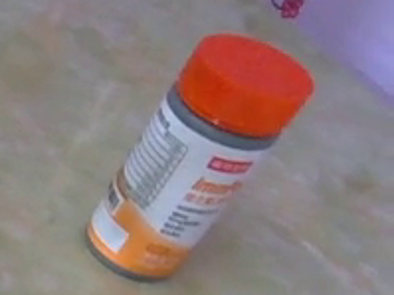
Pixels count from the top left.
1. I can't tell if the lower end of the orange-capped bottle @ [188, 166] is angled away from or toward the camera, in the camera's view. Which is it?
away
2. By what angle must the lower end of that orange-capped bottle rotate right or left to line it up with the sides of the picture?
turn it right by 35°
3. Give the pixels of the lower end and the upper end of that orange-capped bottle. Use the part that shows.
[116, 270] and [272, 46]
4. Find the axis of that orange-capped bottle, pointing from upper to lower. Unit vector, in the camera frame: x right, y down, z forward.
x=-0.47, y=0.79, z=0.40
